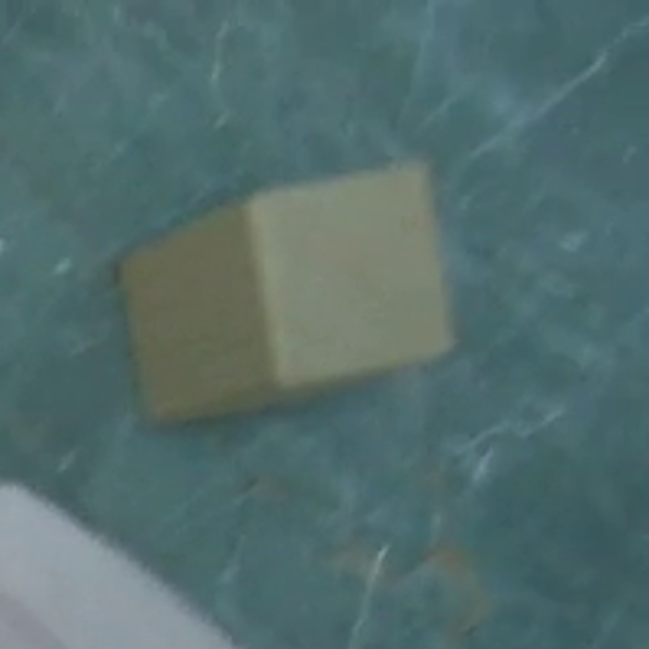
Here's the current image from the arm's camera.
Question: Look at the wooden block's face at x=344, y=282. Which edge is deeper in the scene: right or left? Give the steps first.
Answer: Normal (right, down, forward): (0.66, -0.22, -0.72)
Result: the right edge

